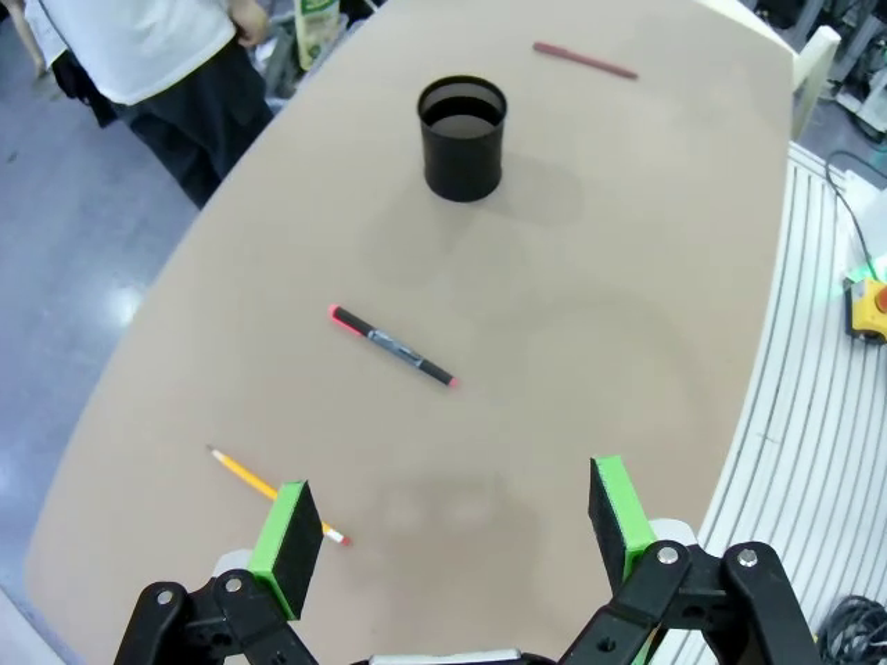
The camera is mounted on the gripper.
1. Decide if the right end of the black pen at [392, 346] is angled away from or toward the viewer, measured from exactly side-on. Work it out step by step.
Ends: right [456, 384]; left [329, 308]
Axis, left to right (right, down, forward): x=0.85, y=0.48, z=-0.20
Result: Toward
